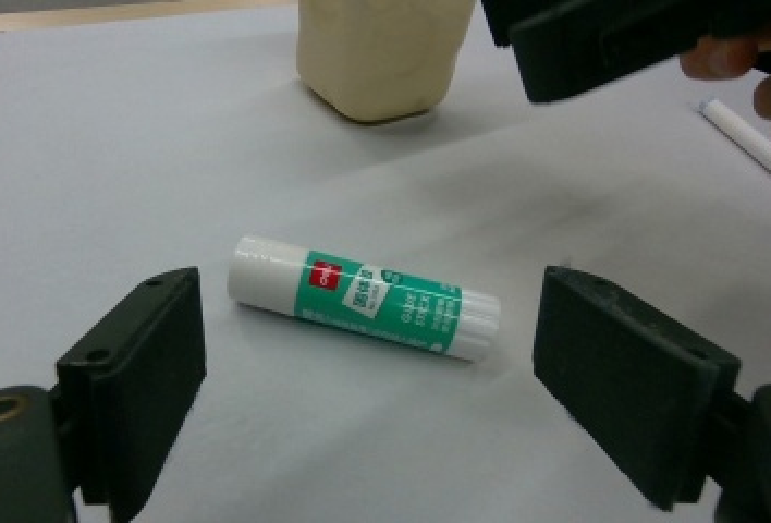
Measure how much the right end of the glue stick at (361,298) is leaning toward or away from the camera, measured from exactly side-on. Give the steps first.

Ends: right (496,333); left (232,265)
Axis, left to right (right, down, forward): [0.97, 0.25, 0.04]
Result: 1° away

